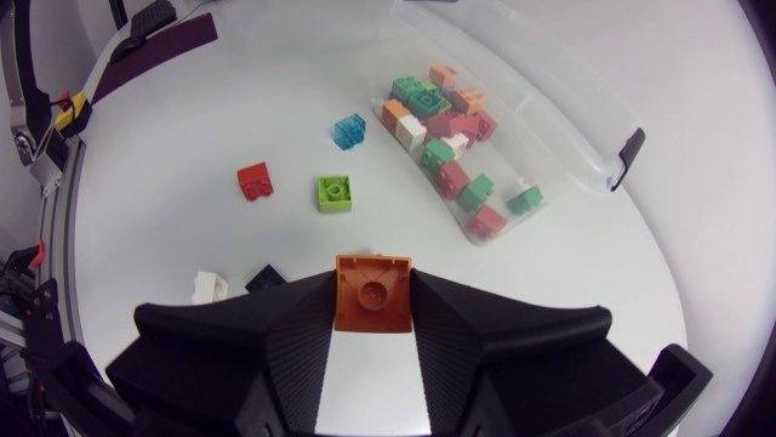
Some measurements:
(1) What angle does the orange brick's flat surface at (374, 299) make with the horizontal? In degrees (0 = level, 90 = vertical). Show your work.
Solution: Normal (right, down, forward): x=0.03, y=-0.22, z=-0.97
Up: x=0.16, y=-0.45, z=-0.88
Result: 16 degrees
